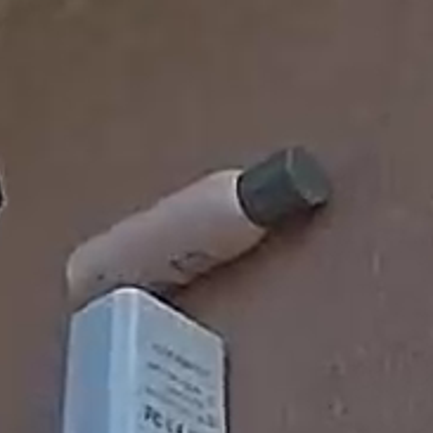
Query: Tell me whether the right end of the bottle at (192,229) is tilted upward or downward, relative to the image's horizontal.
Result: Upward
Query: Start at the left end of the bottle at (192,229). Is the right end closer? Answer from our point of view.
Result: Yes
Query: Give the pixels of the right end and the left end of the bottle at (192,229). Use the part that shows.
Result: (325,173) and (60,288)
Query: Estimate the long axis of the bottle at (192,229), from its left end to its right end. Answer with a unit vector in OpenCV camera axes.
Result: [0.82, -0.34, -0.45]
